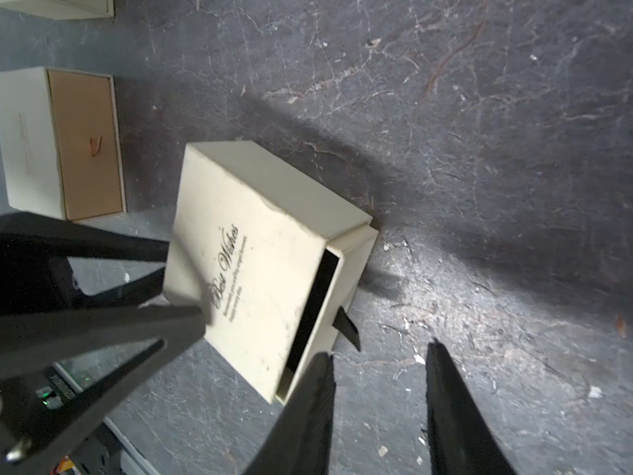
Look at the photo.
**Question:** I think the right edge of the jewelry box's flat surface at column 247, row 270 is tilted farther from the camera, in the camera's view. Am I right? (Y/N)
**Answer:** N

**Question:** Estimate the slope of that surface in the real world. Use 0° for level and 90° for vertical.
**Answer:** 2°

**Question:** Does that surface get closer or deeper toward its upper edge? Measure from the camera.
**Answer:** Closer

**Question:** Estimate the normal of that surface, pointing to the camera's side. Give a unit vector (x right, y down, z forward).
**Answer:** x=-0.60, y=0.22, z=-0.77

